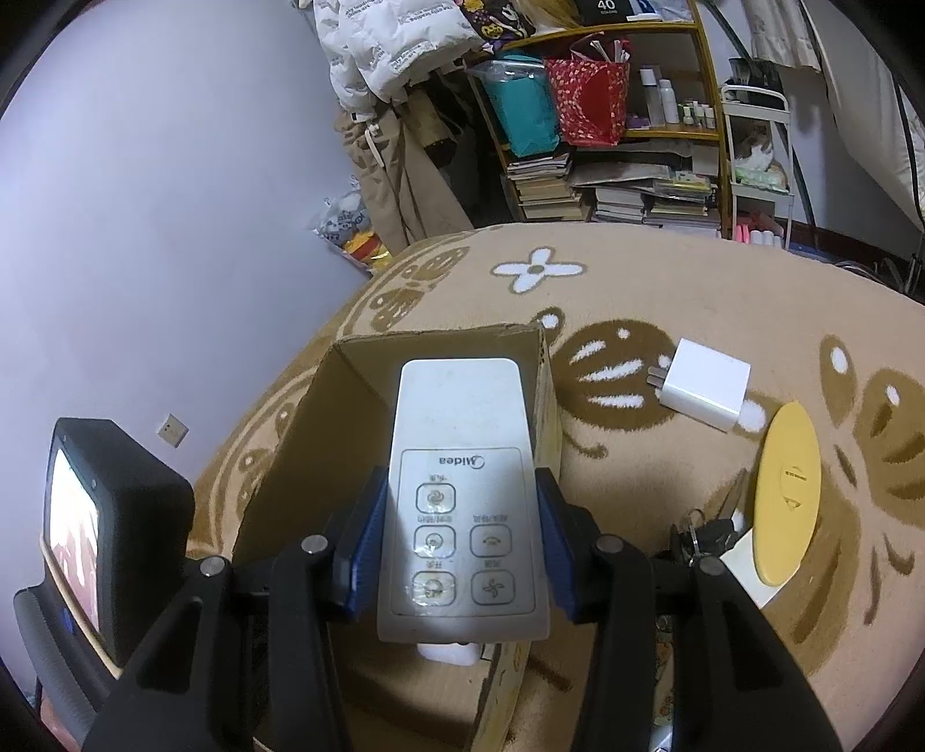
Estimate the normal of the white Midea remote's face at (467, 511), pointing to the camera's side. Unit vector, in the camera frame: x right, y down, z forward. x=-0.01, y=-0.65, z=-0.76
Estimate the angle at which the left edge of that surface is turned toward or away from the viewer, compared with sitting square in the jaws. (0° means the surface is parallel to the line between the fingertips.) Away from the viewer by 1°.
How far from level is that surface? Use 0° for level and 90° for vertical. 21°.
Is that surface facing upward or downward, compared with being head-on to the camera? Upward.
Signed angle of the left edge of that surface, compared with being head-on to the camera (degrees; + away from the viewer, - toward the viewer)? 0
